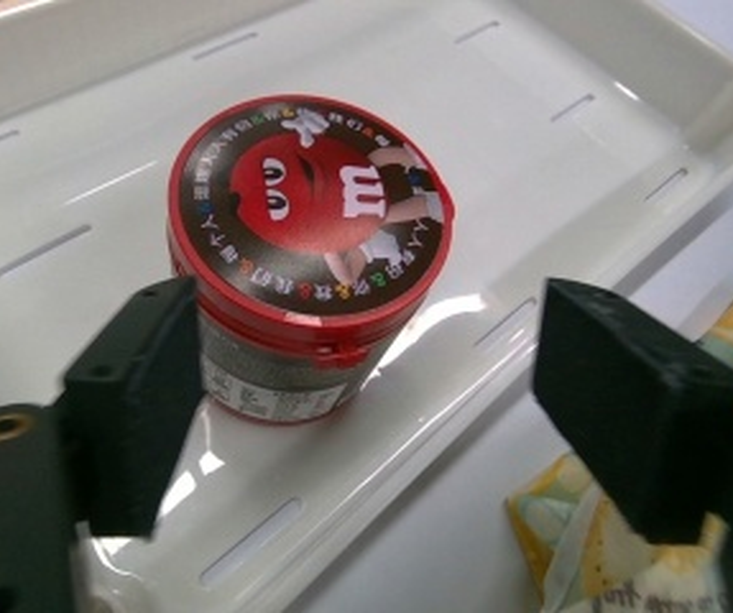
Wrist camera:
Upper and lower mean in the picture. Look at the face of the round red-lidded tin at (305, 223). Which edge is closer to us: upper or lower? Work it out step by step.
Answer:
Normal (right, down, forward): (0.21, -0.40, -0.89)
Result: the lower edge
